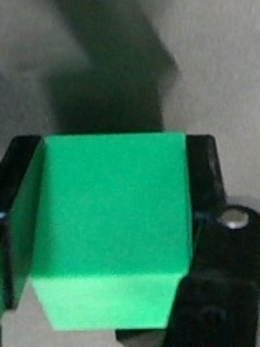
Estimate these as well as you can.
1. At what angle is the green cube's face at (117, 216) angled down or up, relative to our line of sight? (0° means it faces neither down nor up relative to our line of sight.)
31° up
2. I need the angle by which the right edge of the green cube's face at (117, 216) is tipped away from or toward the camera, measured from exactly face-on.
8° toward the camera
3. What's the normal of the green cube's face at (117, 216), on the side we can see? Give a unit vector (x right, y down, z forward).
[-0.10, -0.56, -0.82]
